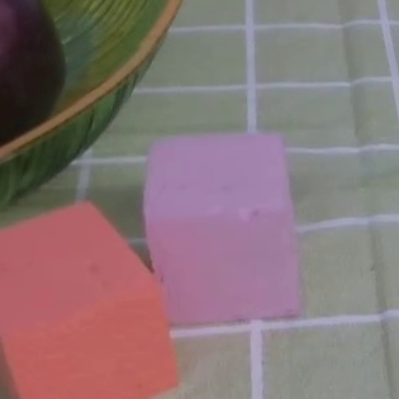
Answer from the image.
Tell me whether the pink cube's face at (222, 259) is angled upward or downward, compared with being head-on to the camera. down
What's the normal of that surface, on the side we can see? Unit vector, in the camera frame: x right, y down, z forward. [0.00, 0.57, -0.82]
